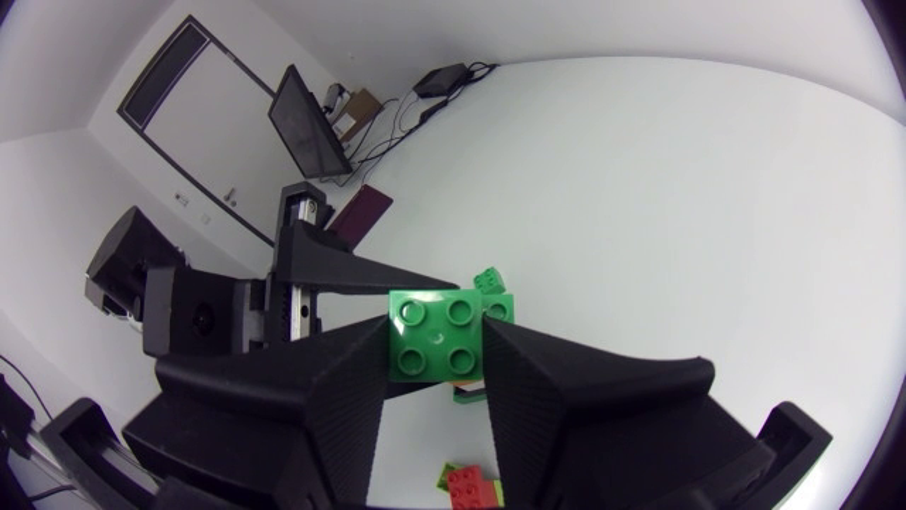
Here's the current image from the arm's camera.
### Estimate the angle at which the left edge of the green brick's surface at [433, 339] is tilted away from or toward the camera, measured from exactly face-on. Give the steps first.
Normal (right, down, forward): x=0.06, y=-0.18, z=-0.98
Result: 0 degrees

